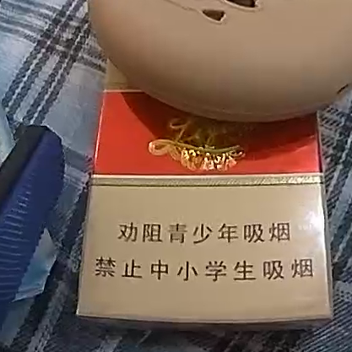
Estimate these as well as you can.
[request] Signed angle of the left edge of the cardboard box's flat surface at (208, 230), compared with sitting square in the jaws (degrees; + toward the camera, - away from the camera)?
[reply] -4
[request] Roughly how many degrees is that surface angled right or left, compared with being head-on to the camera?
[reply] 4 degrees left
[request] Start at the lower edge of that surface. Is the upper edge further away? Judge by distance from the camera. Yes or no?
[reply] Yes
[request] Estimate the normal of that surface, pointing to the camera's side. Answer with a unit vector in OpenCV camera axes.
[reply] (-0.13, -0.35, -0.93)
